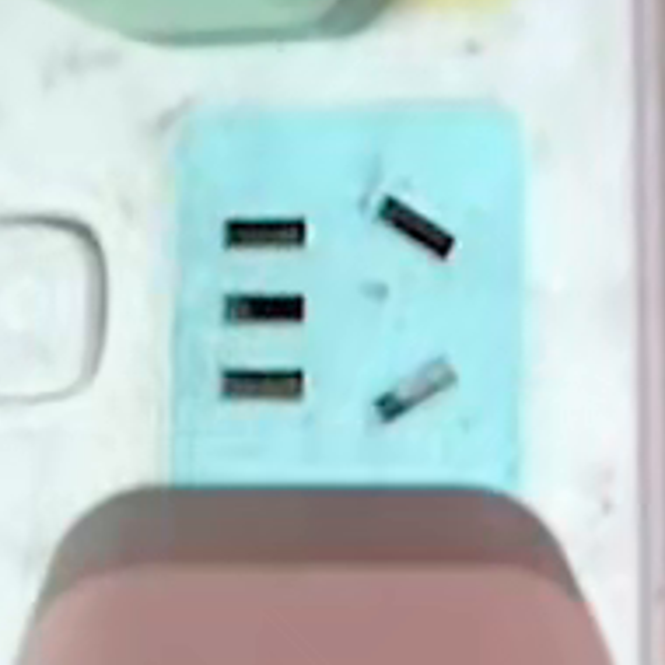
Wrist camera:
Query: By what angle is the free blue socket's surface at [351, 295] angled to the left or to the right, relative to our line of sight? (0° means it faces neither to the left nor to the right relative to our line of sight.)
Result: 19° left
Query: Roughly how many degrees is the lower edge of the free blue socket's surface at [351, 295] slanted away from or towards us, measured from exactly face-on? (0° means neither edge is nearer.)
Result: 2° towards
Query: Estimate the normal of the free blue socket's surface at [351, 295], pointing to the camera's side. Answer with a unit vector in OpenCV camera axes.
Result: x=-0.33, y=-0.02, z=-0.94
